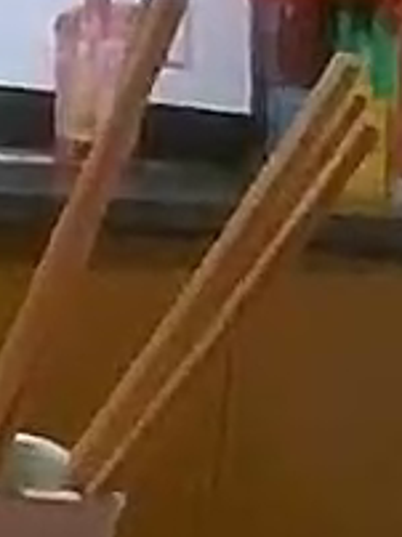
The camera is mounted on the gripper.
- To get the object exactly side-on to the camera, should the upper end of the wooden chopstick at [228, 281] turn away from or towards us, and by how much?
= turn it 2° away from us
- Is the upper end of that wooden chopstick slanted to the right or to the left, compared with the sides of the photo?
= right
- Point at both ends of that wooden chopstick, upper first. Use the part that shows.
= [374, 74] and [72, 485]
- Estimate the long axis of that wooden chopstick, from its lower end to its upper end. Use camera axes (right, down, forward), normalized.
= [0.62, -0.78, -0.05]
